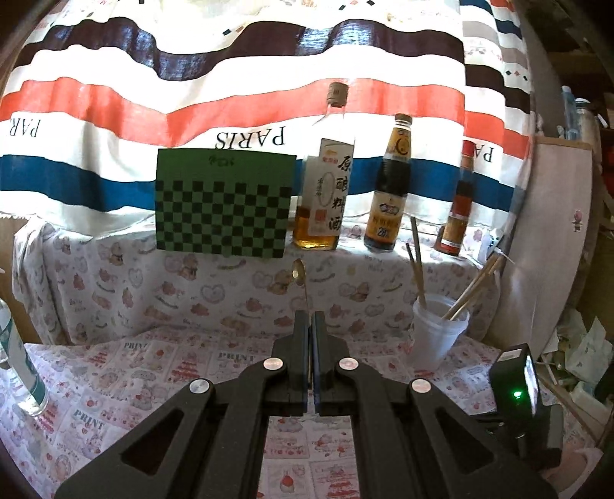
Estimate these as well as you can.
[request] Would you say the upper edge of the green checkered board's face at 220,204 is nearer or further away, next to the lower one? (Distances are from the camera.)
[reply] Nearer.
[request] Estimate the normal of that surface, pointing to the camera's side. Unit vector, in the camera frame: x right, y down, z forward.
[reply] x=0.18, y=0.38, z=-0.91
